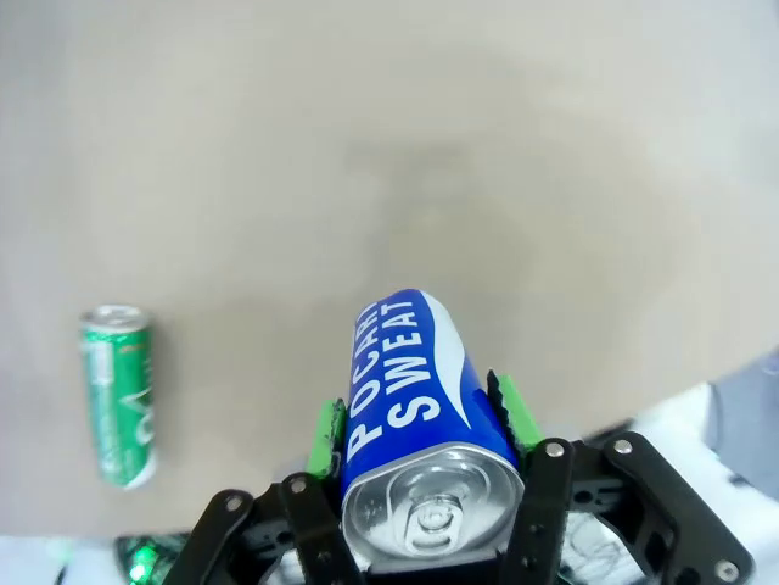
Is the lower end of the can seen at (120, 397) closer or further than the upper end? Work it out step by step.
Ends: lower (136, 488); upper (112, 305)
Axis, upper to lower (right, down, forward): (-0.13, 0.96, 0.24)
Result: Further.
